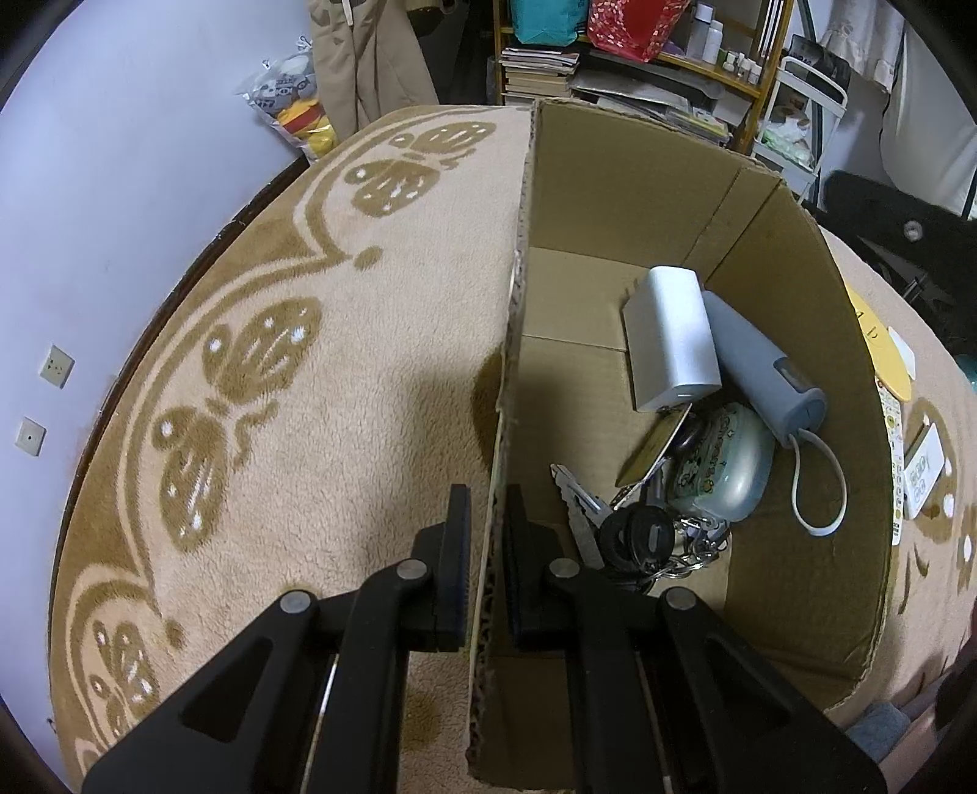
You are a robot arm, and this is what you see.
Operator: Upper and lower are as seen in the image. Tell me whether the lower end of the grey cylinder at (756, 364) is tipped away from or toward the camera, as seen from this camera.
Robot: toward
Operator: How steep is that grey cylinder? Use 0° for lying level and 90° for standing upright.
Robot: 21°
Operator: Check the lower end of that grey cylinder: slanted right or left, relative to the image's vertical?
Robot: right
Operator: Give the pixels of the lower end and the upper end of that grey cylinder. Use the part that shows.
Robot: (805, 440) and (700, 294)
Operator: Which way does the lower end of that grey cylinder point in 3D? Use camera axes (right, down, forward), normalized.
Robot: (0.03, 0.70, -0.71)
